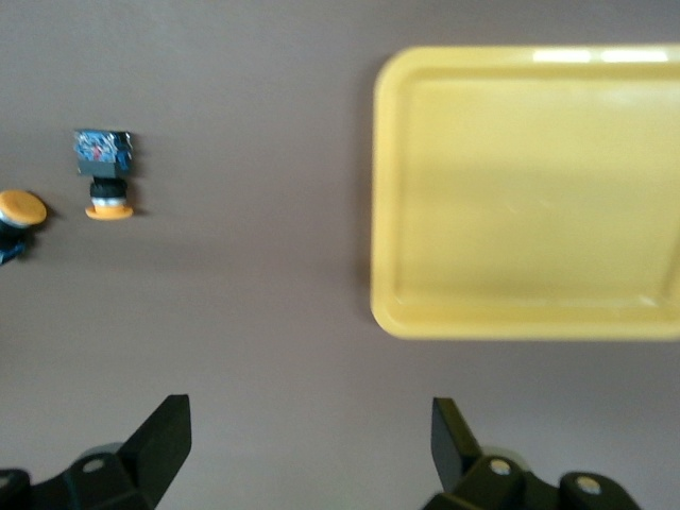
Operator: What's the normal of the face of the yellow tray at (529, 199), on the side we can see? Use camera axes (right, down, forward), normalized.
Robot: [-0.03, 0.36, -0.93]
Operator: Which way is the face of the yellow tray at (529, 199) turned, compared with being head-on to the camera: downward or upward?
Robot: down
